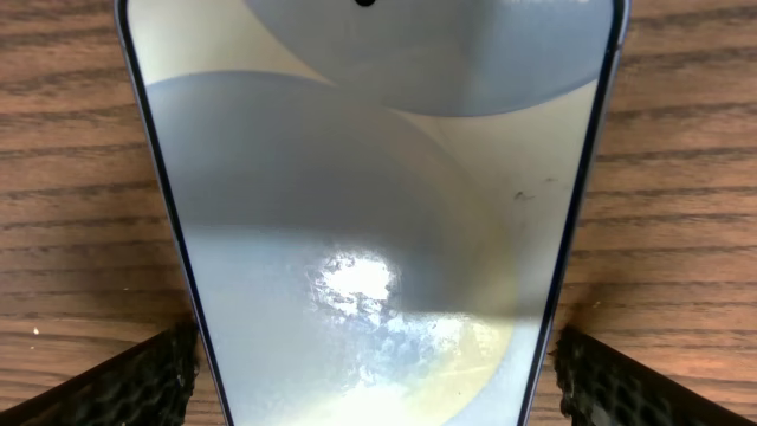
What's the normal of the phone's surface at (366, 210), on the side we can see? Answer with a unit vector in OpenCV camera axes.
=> x=-0.02, y=0.43, z=-0.90
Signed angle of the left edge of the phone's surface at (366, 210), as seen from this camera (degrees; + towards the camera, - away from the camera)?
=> -3
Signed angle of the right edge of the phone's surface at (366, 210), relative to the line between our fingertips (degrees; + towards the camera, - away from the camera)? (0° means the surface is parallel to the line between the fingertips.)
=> 1
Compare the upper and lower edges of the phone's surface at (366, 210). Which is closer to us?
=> upper
